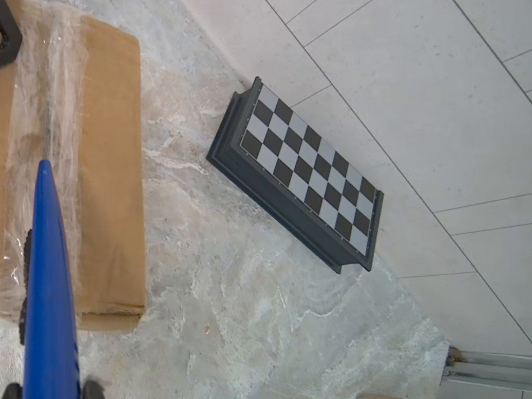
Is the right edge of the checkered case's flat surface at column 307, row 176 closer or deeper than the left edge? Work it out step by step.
Normal (right, down, forward): x=0.76, y=-0.26, z=-0.60
Result: deeper

